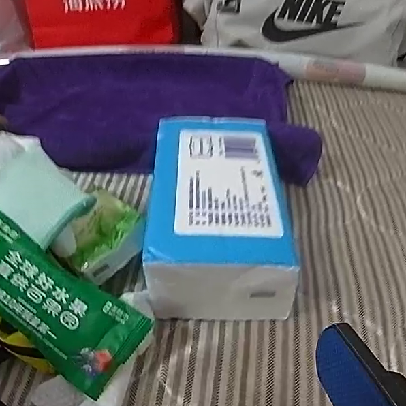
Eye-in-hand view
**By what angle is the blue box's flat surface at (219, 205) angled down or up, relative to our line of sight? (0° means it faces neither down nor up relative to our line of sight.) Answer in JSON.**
{"direction": "up", "degrees": 48}

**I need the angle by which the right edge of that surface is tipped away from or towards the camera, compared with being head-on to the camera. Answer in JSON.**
{"direction": "away", "degrees": 5}

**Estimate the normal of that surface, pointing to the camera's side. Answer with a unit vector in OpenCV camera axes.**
x=0.03, y=-0.75, z=-0.66

